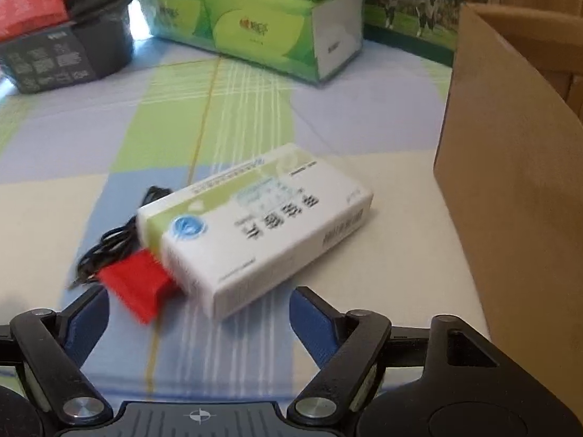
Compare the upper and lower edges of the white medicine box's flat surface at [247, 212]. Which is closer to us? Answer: lower
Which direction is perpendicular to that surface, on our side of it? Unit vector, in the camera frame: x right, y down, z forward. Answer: x=0.15, y=-0.73, z=-0.67
